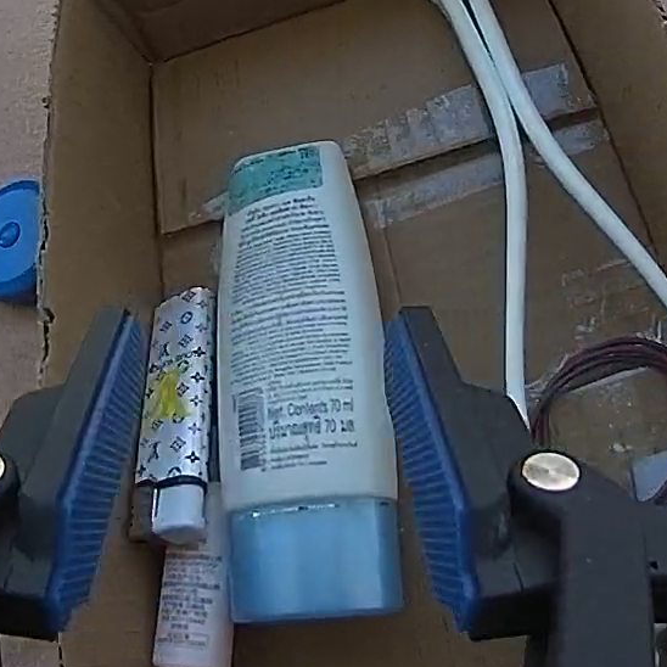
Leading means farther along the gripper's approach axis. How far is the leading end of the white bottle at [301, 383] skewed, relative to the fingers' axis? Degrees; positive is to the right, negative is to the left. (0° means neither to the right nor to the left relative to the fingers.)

-2

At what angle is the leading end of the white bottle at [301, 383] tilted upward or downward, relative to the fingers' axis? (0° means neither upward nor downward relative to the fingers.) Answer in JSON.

{"direction": "up", "degrees": 36}

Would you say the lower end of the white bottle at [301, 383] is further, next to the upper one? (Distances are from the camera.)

no

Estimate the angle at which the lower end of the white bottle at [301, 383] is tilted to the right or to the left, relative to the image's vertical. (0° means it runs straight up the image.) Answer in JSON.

{"direction": "right", "degrees": 3}

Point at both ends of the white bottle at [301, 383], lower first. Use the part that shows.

[313, 620] and [287, 144]

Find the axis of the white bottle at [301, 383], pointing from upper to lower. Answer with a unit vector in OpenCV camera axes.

(0.08, 0.92, -0.40)

